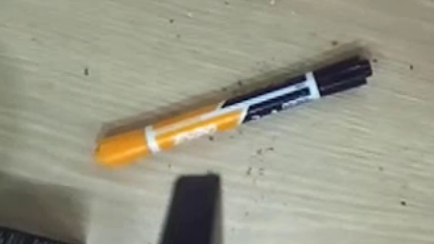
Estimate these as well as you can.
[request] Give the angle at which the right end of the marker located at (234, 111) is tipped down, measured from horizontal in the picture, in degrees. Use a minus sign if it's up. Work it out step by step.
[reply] Ends: right (371, 67); left (94, 157)
Result: -18
